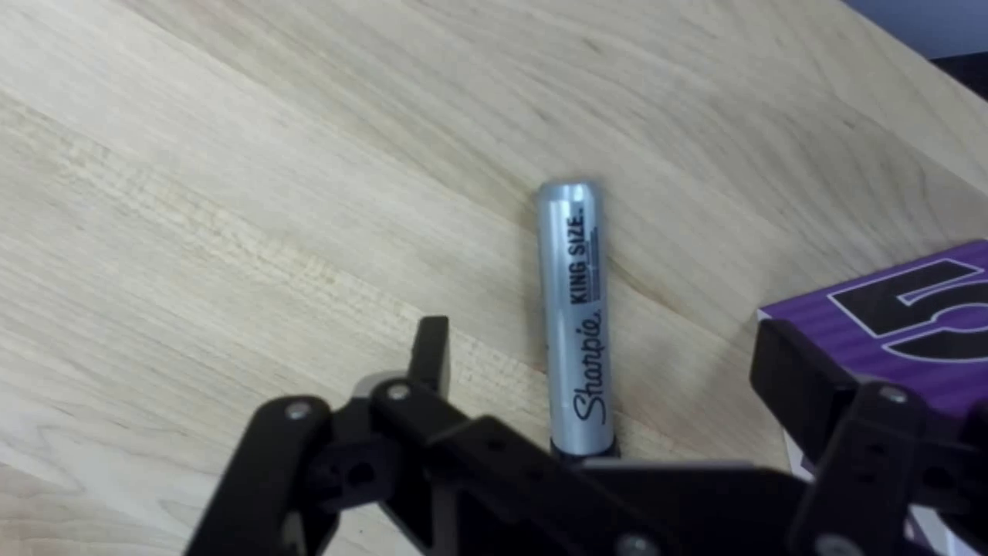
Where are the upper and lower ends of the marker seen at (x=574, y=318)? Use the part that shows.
(x=566, y=181) and (x=582, y=459)
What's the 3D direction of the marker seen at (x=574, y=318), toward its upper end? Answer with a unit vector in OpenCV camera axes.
[-0.09, -0.97, -0.21]
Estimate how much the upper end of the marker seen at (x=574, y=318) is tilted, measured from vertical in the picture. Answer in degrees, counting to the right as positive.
-3
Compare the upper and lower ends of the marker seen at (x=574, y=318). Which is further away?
lower
